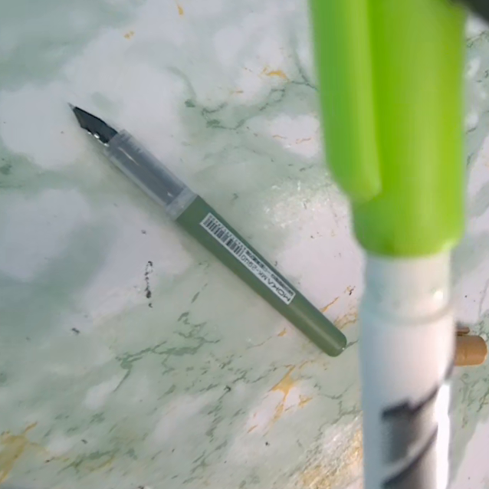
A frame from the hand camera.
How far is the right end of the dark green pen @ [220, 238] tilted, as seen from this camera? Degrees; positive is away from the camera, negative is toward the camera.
5
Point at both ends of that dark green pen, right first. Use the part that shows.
[343, 350] and [74, 105]
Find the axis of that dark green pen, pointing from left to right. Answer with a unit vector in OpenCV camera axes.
x=0.74, y=0.66, z=0.12
